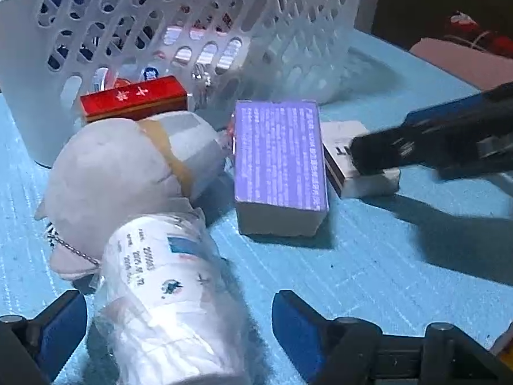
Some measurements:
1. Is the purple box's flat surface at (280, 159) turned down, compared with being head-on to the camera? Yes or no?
no
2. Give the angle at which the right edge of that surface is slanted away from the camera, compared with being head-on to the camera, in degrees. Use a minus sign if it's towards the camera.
8
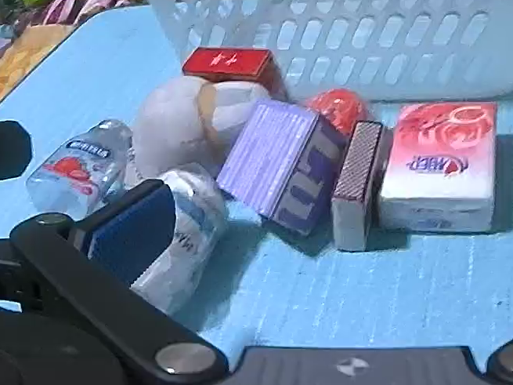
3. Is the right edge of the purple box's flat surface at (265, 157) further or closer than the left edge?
closer
